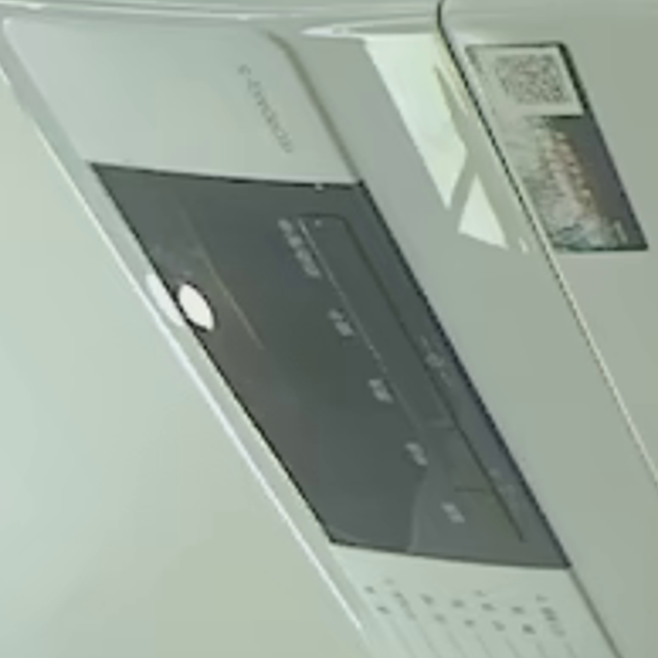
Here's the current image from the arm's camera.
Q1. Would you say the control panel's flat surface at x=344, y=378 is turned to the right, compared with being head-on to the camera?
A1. no

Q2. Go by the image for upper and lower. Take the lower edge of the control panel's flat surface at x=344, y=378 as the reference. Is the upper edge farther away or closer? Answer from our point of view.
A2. closer

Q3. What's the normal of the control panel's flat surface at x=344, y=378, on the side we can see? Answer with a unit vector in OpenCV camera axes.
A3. [-0.46, 0.68, -0.58]

